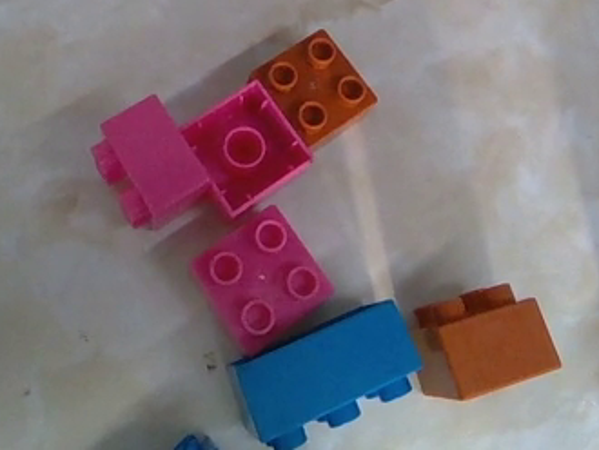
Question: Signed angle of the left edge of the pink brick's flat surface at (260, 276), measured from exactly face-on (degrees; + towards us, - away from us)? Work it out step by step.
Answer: Normal (right, down, forward): [0.19, -0.13, -0.97]
Result: 8

